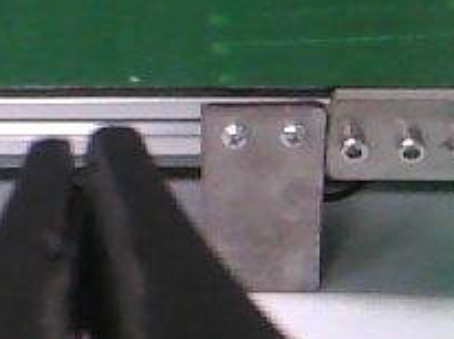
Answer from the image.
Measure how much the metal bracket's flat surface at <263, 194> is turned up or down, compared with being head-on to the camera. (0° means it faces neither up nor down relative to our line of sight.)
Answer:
Down by 43 degrees
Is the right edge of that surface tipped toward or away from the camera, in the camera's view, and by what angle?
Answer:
Away from the camera by 4 degrees
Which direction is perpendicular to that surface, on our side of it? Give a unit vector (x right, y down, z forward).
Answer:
x=0.03, y=0.66, z=-0.75
